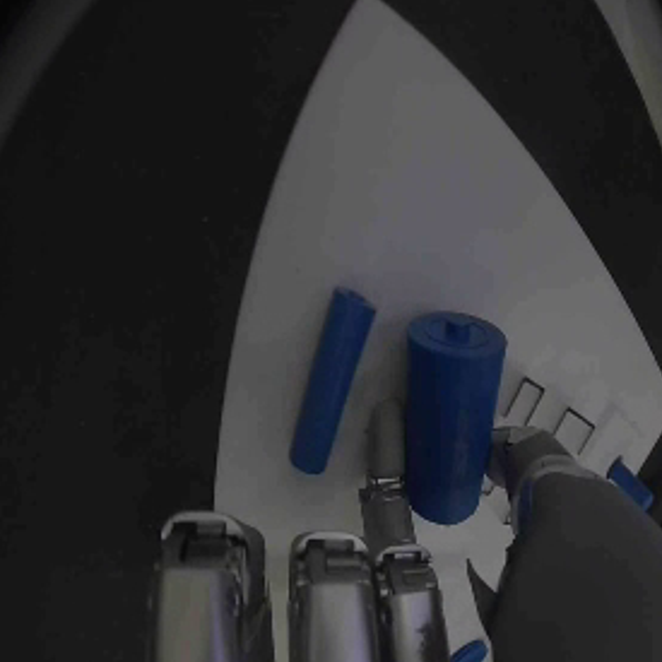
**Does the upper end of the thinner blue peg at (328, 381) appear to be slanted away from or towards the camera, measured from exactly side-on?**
Towards

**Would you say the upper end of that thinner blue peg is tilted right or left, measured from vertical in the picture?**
Right

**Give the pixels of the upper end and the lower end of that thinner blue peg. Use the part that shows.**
(356, 292) and (304, 472)

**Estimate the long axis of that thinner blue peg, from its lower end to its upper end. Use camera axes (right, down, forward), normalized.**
[0.34, -0.92, -0.20]

